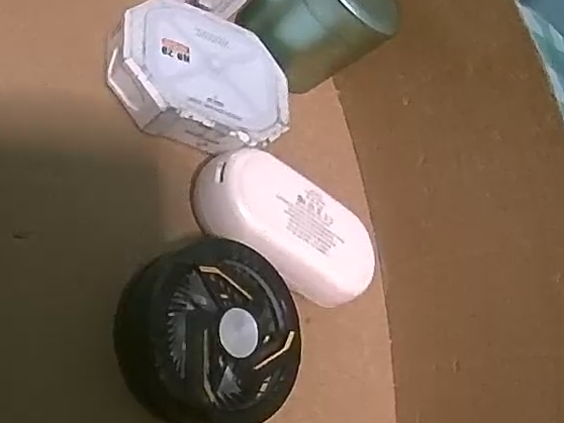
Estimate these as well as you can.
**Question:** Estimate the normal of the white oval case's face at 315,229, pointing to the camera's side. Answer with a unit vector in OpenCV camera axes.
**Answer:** (0.62, -0.27, -0.73)

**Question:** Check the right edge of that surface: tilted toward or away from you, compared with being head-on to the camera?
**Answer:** Away.

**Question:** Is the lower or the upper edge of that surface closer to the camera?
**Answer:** Lower.

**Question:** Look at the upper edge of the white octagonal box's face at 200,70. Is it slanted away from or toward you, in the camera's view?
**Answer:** Away.

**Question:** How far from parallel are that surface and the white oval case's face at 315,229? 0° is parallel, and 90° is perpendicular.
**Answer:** 2 degrees.

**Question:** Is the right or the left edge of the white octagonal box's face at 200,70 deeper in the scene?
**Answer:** Right.

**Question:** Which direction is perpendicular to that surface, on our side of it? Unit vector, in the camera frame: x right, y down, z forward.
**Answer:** (0.60, -0.25, -0.76)

